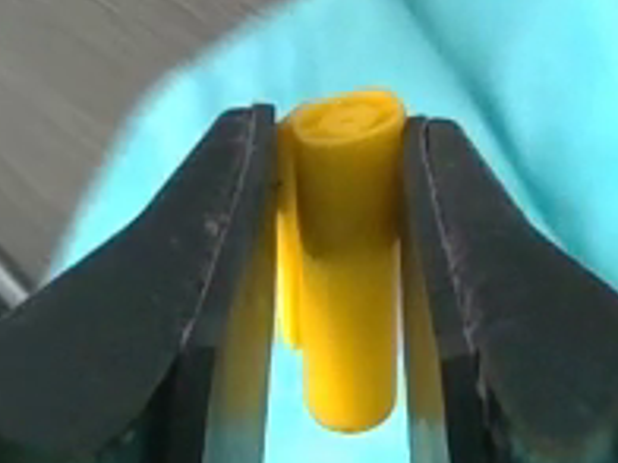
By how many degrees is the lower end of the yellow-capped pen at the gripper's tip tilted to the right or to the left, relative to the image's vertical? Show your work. Ends: lower (347, 429); upper (350, 92)
Result: 0 degrees.
